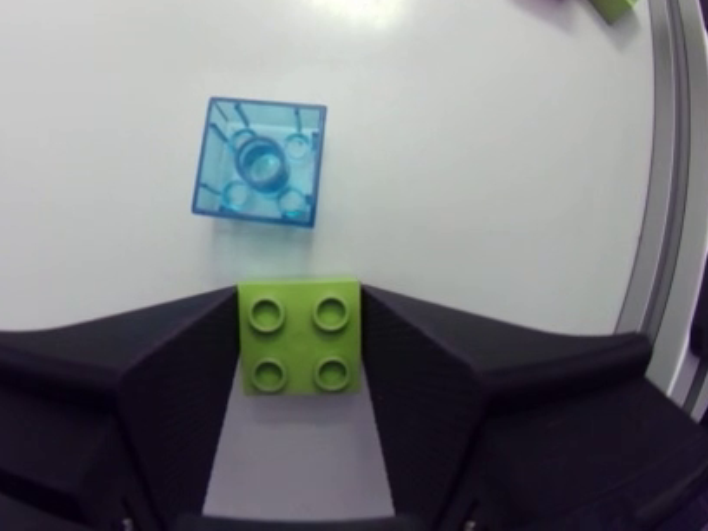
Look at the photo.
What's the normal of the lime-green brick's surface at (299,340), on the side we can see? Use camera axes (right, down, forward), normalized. x=0.13, y=0.10, z=-0.99
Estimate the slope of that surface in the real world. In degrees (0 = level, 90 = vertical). 4 deg.
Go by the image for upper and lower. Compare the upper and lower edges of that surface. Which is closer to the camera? Upper.
